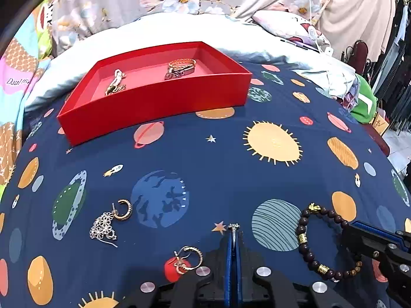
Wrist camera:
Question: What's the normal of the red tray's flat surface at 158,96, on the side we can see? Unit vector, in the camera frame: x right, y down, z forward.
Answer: (0.30, 0.71, -0.64)

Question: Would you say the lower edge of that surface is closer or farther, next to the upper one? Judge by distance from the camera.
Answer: farther

